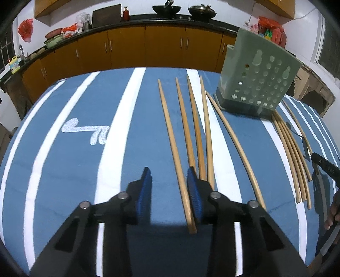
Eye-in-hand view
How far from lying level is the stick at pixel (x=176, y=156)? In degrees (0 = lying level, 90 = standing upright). 1 degree
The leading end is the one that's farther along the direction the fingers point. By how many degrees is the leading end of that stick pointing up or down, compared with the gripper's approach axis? up by 37 degrees
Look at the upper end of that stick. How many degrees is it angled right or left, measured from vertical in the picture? left by 12 degrees
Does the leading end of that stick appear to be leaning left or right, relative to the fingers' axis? left
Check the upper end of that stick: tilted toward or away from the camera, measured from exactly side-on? away from the camera
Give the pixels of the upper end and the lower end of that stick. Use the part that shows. (x=158, y=79) and (x=192, y=234)
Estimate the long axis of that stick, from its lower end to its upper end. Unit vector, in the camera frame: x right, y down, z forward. x=-0.17, y=-0.78, z=0.60
